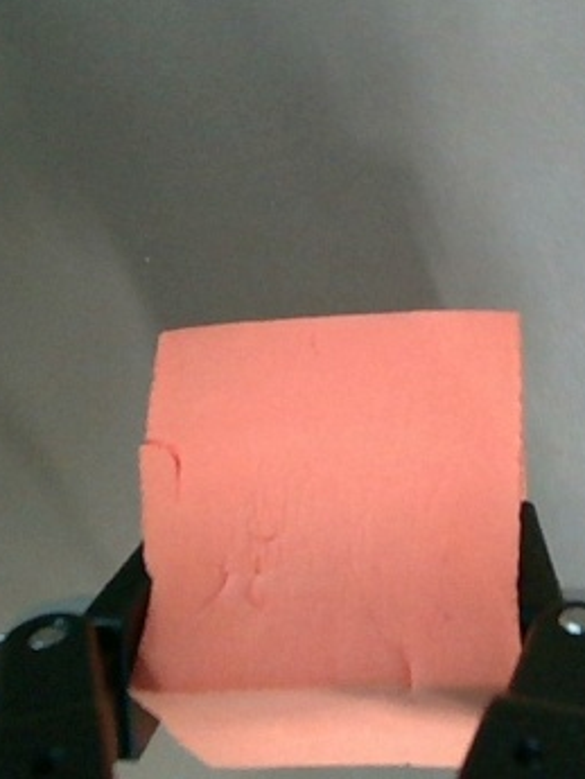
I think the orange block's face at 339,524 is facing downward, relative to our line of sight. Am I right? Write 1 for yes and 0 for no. 0
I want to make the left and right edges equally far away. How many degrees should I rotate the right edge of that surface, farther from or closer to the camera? turn it 11° farther from the camera
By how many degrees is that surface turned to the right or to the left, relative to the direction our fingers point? 8° to the left
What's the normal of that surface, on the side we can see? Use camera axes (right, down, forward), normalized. (-0.23, -0.38, -0.90)
